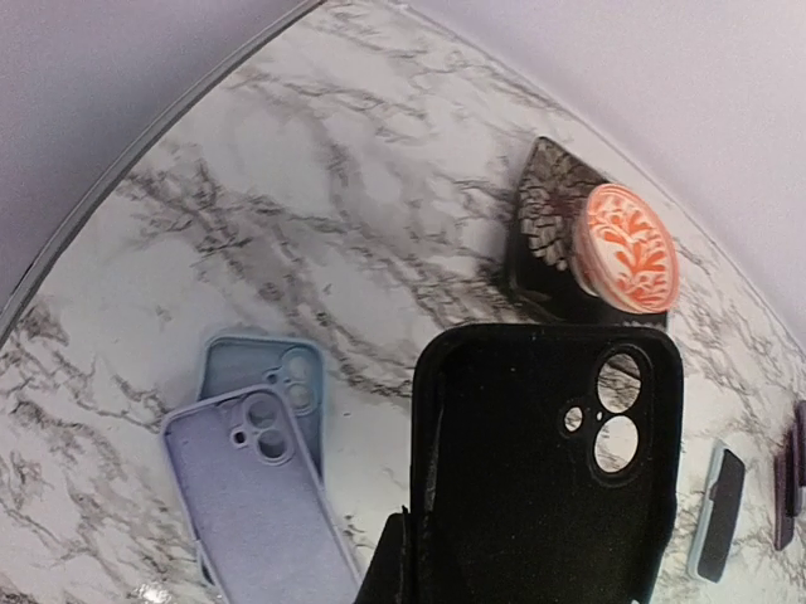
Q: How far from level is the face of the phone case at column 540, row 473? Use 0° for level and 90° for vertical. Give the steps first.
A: Normal (right, down, forward): (0.08, -0.05, -1.00)
Up: (0.34, -0.32, -0.88)
Result: 22 degrees
